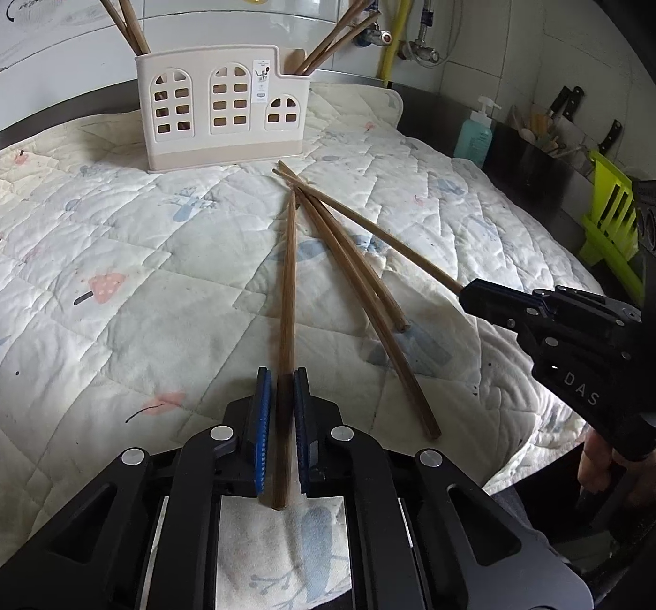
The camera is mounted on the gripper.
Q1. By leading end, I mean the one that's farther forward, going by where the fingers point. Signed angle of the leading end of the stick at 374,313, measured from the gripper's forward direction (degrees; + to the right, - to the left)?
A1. -18

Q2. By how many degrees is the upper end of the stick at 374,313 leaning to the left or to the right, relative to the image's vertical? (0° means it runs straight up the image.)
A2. 29° to the left

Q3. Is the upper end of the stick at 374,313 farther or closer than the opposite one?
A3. farther

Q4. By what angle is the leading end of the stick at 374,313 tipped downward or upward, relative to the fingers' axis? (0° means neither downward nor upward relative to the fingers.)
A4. 34° upward

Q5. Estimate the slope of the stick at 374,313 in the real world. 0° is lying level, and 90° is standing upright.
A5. 0°

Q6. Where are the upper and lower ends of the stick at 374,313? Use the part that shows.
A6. 300,192 and 436,438

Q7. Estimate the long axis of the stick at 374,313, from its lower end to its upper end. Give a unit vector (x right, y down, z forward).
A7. [-0.35, -0.74, 0.57]

